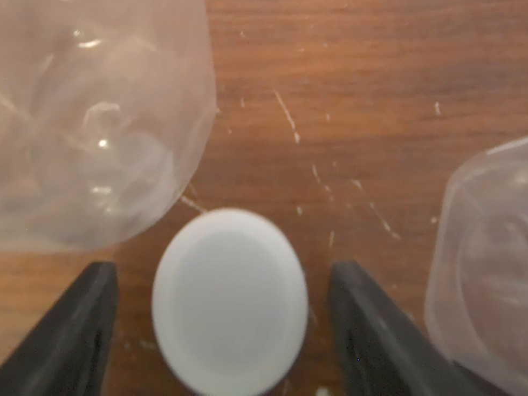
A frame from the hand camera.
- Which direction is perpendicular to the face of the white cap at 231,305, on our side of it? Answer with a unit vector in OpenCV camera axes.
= x=0.09, y=-0.04, z=-0.99
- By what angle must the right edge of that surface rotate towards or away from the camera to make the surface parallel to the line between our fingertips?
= Turn it 3° away from the camera
